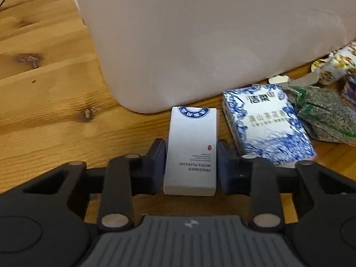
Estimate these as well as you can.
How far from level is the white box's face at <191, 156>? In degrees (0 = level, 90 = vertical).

7 degrees

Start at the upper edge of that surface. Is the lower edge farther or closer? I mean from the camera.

closer

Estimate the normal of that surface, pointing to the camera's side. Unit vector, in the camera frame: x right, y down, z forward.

x=-0.02, y=-0.44, z=-0.90

